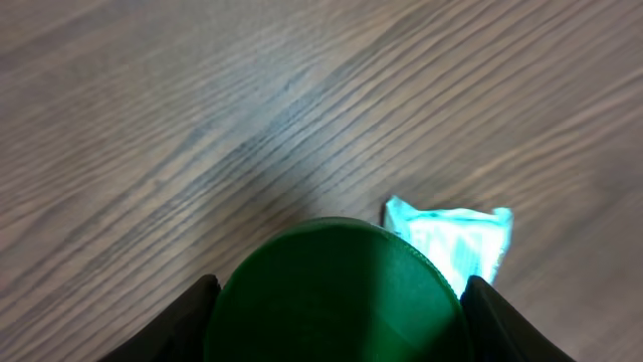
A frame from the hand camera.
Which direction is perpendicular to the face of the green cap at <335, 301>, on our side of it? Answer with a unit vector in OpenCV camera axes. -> x=0.00, y=-0.11, z=-0.99
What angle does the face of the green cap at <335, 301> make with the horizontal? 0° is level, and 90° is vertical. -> 10°
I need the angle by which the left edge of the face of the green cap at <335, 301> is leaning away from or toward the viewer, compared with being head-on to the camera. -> 2° toward
